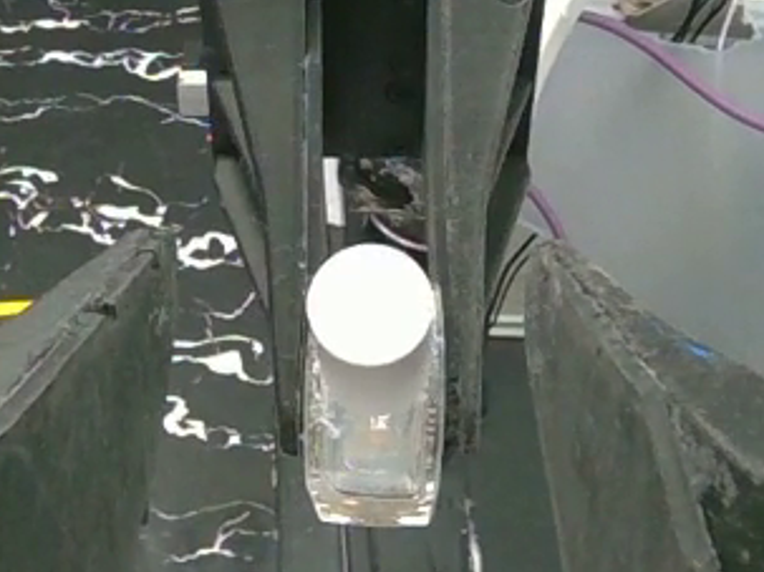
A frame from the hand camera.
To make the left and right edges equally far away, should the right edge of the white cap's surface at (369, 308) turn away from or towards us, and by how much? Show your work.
Normal (right, down, forward): [0.06, -0.17, -0.98]
Result: turn it towards us by 3°
